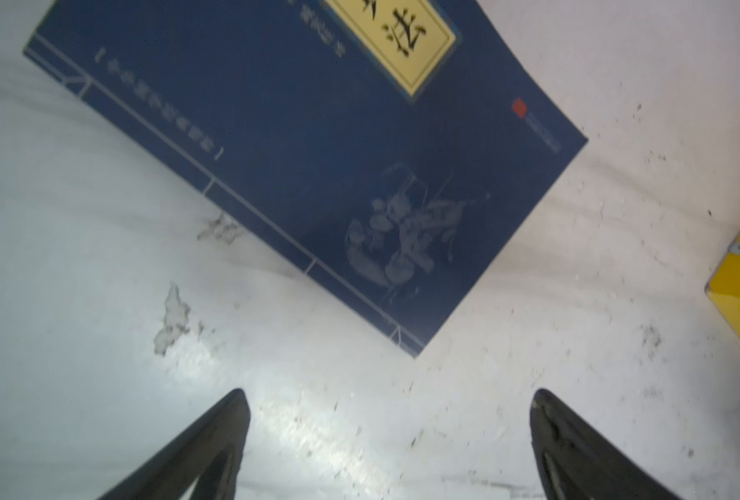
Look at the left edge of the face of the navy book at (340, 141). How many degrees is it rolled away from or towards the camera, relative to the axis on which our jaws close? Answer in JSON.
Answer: {"direction": "towards", "degrees": 12}
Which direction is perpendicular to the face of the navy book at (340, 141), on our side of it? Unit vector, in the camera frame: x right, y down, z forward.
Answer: (0.14, 0.16, -0.98)
